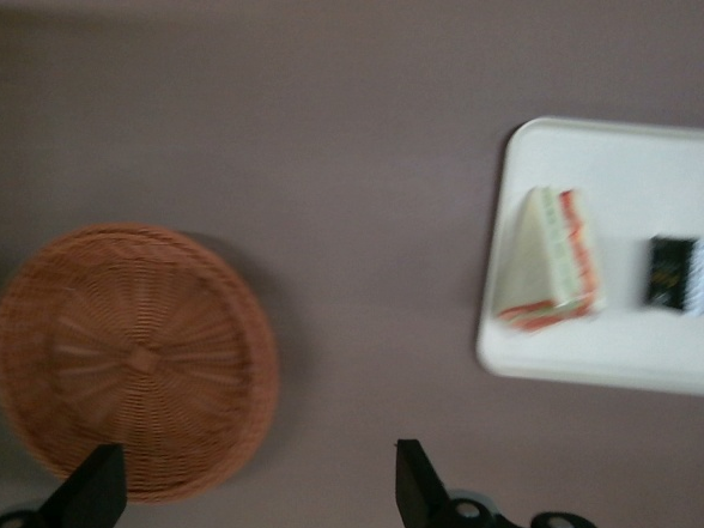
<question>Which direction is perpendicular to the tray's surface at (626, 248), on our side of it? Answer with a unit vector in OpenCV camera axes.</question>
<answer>x=0.04, y=0.10, z=-0.99</answer>
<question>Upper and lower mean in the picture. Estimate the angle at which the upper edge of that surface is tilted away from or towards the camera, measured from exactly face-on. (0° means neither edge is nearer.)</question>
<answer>towards the camera by 5°</answer>
